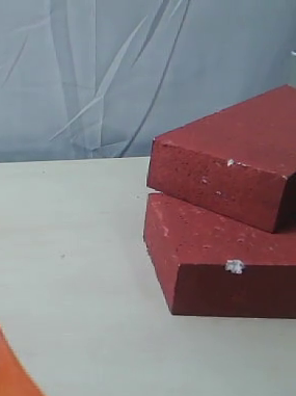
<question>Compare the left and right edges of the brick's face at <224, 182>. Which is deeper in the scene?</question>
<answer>Left</answer>
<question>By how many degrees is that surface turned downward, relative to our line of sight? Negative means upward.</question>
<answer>16</answer>
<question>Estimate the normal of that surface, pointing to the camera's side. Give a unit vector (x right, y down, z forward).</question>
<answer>[-0.61, 0.25, -0.75]</answer>
